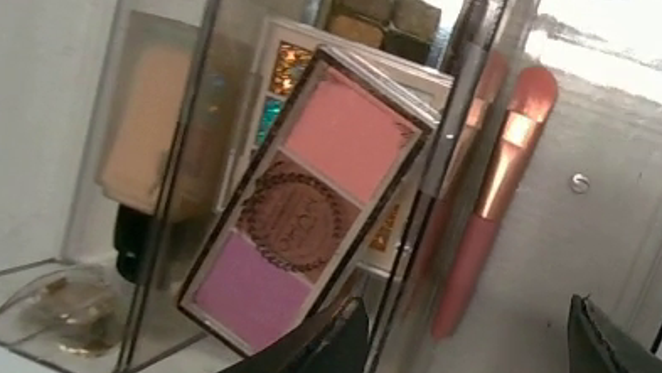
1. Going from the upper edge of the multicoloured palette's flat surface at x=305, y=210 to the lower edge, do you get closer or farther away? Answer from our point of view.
Farther away.
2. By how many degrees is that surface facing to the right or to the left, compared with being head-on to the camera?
To the left by 26°.
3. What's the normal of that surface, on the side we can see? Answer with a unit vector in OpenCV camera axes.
(-0.40, 0.09, -0.91)
